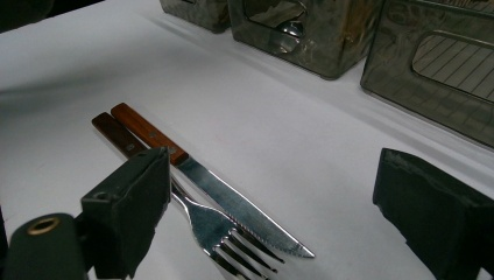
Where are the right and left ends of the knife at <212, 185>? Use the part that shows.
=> <308, 265> and <116, 104>
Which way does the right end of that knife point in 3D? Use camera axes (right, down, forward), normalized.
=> (0.74, 0.49, -0.45)
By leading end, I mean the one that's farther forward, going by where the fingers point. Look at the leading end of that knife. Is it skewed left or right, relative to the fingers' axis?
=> left
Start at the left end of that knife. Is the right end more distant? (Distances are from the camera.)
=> no
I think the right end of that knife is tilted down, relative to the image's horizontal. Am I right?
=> yes
